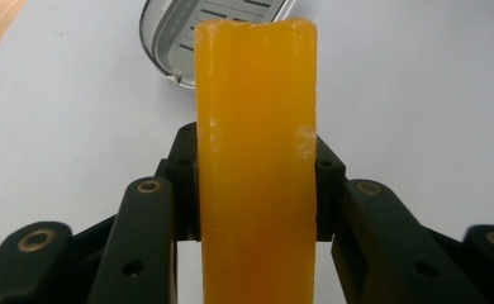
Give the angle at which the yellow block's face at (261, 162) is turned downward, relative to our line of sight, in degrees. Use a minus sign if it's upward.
7

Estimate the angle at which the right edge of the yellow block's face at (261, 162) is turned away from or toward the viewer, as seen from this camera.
10 degrees away

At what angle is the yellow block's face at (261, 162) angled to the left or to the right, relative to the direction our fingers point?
2 degrees right

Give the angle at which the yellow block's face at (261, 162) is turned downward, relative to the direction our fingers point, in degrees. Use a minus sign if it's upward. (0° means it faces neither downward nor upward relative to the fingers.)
-13

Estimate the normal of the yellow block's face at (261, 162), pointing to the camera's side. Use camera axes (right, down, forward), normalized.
x=0.12, y=0.08, z=-0.99

